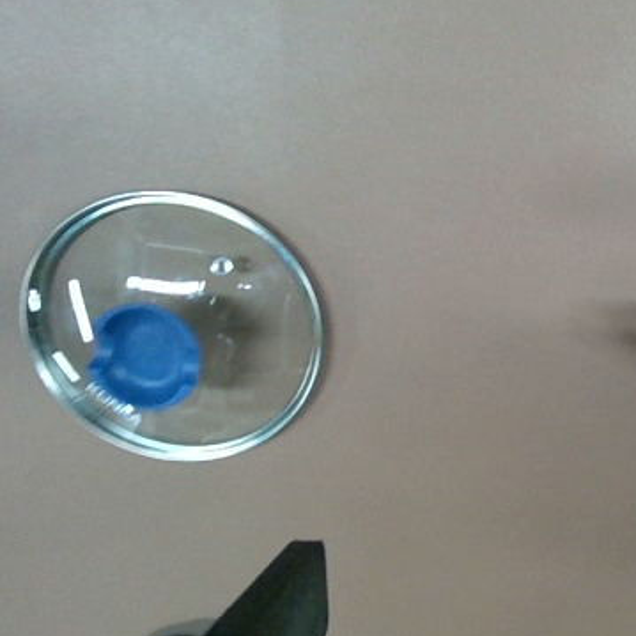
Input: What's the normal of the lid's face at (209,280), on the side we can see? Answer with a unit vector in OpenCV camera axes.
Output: x=-0.20, y=0.28, z=-0.94
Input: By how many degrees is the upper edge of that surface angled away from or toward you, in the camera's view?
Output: 14° toward me
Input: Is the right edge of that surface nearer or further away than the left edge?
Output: nearer
